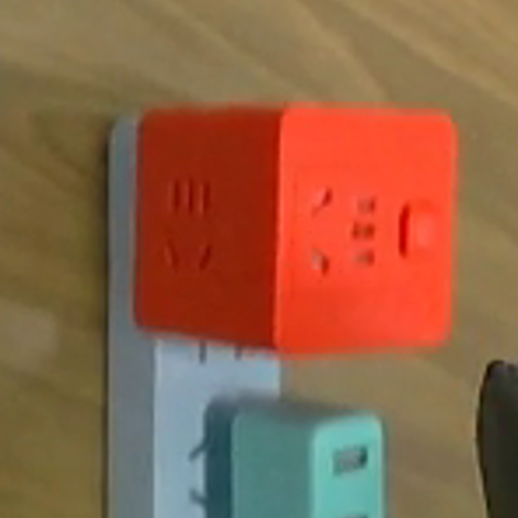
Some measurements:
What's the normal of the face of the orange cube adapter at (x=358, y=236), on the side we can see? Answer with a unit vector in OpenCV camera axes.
(0.61, 0.06, -0.79)

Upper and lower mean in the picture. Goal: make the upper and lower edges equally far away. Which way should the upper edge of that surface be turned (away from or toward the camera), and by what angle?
turn it away from the camera by 4°

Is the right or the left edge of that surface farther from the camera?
the right edge

